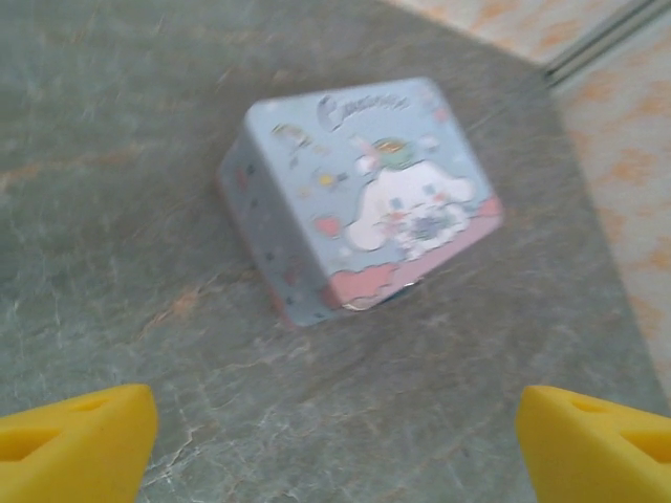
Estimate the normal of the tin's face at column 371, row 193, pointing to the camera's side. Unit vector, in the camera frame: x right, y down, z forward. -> x=0.52, y=-0.31, z=-0.80
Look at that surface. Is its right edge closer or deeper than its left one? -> Deeper.
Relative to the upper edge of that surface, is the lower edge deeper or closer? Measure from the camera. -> Closer.
